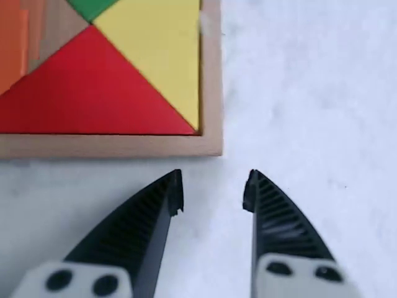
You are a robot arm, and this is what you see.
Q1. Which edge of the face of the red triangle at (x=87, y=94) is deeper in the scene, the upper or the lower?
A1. upper

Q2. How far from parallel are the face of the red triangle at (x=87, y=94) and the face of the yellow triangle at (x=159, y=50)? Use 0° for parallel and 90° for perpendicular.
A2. 1°

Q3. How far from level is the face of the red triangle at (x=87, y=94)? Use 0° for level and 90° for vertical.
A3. 1°

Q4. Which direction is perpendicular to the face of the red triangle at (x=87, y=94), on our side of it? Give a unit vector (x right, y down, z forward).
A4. (0.18, -0.08, -0.98)

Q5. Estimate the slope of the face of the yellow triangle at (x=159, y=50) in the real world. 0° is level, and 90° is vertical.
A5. 1°

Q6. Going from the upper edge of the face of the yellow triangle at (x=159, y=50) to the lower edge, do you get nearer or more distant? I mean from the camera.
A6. nearer

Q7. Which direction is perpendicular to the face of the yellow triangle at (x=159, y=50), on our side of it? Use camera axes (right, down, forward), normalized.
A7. (0.17, -0.08, -0.98)

